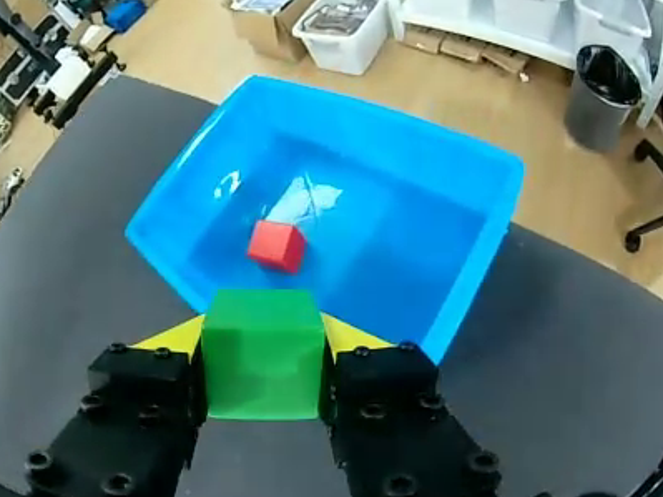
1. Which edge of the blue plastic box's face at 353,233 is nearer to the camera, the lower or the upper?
The lower edge
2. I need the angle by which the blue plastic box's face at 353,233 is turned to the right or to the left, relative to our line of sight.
13 deg to the left
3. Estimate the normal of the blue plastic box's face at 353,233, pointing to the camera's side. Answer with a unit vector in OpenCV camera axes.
[-0.26, -0.32, -0.91]
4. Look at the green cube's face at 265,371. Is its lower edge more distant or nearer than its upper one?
More distant
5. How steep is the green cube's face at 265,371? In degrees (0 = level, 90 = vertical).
36 deg
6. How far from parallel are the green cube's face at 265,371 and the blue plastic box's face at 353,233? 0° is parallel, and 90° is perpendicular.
36 deg
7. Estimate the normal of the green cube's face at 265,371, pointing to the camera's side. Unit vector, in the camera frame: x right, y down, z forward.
[0.16, 0.13, -0.98]
